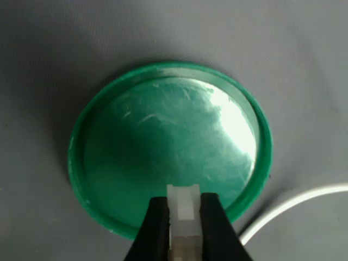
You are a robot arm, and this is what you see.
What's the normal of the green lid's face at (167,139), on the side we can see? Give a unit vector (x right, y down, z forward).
(0.03, 0.40, -0.92)
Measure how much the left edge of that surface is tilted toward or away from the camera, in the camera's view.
1 degree toward.
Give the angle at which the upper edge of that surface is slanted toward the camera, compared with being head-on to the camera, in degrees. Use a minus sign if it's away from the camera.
25
